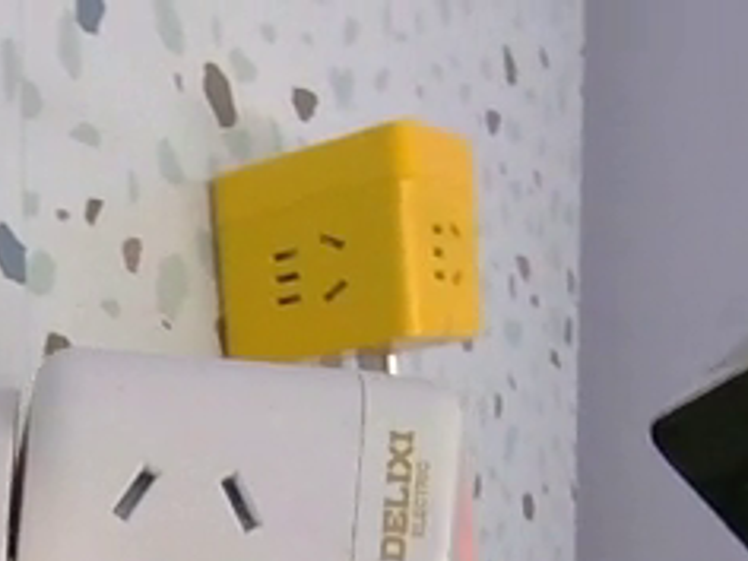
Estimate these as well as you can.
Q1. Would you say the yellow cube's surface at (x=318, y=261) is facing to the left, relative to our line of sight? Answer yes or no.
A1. yes

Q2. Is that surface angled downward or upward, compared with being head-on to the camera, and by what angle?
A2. 3° upward

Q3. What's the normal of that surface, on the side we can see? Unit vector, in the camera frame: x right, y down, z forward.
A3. (-0.35, -0.04, -0.94)

